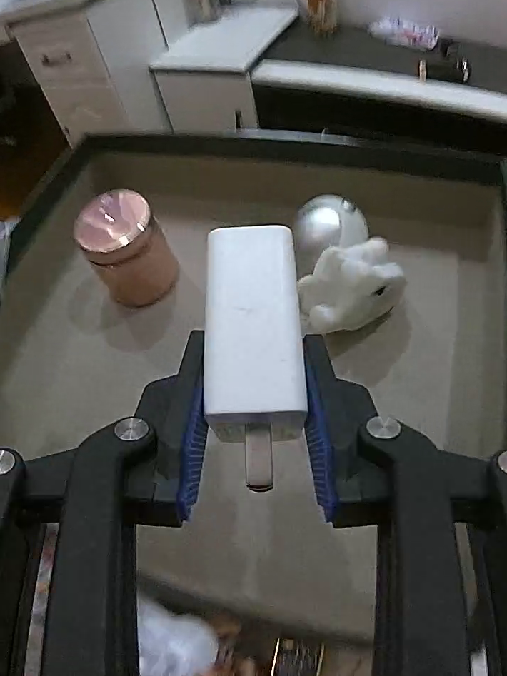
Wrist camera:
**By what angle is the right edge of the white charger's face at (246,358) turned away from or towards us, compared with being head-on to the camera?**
5° towards

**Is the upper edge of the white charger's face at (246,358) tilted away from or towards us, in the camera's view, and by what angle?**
27° away

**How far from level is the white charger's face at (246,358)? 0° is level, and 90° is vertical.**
7°

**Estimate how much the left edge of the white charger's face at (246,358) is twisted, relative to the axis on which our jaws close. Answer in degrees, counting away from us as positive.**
4

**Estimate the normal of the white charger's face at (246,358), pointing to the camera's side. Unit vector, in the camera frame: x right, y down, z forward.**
[-0.06, -0.49, -0.87]

